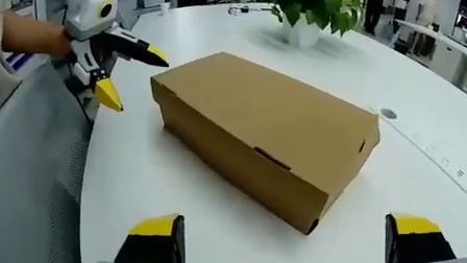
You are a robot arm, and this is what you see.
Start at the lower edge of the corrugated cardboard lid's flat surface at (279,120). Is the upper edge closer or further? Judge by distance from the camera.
Further.
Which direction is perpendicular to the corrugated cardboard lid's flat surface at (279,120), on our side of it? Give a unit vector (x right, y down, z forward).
x=-0.03, y=-0.77, z=-0.64
